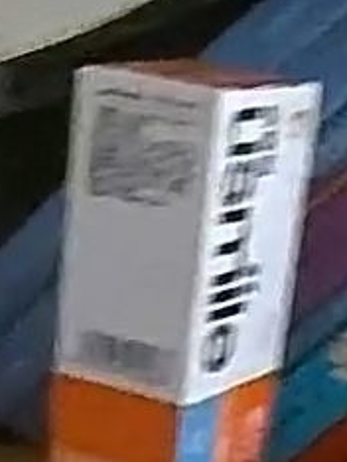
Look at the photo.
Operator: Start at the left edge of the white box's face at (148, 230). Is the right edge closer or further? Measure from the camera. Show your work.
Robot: Normal (right, down, forward): (-0.47, 0.13, -0.87)
Result: Closer
